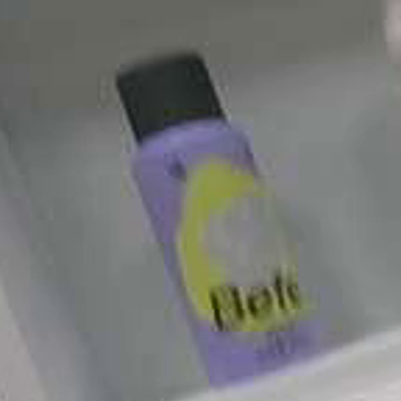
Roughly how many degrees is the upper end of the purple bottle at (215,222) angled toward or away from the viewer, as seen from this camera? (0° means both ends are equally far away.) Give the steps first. Ends: upper (159,58); lower (267,373)
Axis, lower to upper (right, down, forward): (-0.30, -0.95, 0.03)
Result: 1 degree away.
